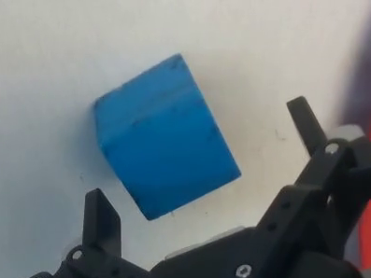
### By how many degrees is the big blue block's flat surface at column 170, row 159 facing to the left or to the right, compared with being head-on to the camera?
6 deg to the right

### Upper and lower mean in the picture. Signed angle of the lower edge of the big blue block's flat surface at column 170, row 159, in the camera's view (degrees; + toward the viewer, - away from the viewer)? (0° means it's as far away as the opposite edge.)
-29

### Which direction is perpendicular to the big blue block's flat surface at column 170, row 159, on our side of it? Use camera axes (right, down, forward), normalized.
x=0.12, y=0.46, z=-0.88

